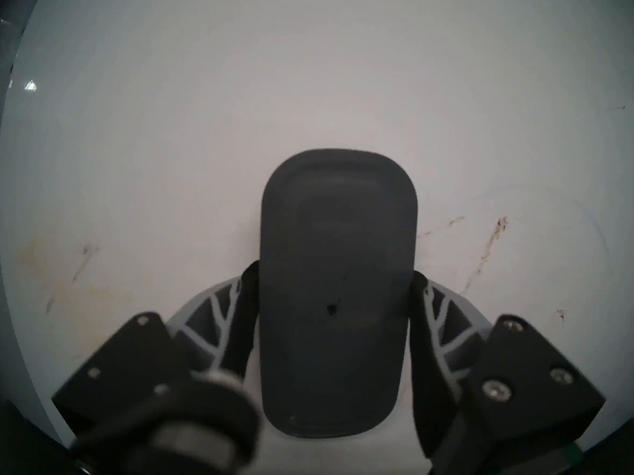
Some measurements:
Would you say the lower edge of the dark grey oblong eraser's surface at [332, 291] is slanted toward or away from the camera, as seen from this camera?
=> Away from the camera
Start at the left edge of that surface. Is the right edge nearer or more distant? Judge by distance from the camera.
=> More distant
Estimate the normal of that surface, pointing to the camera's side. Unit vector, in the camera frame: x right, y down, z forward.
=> (0.07, 0.24, -0.97)
